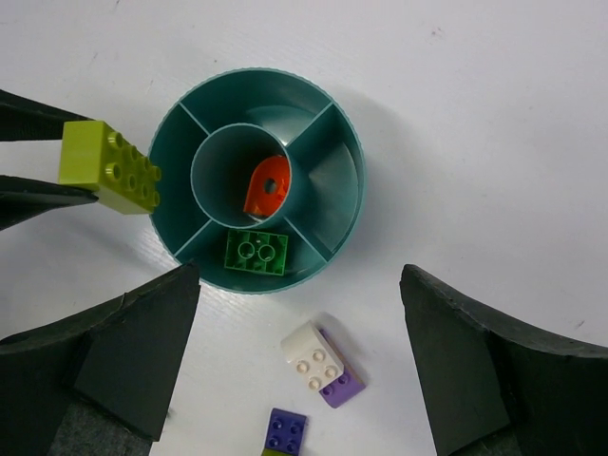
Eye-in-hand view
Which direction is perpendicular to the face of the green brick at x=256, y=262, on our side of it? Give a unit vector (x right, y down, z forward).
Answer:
x=-0.11, y=-0.07, z=-0.99
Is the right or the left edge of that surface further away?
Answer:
Left.
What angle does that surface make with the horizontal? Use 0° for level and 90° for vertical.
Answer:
4 degrees.
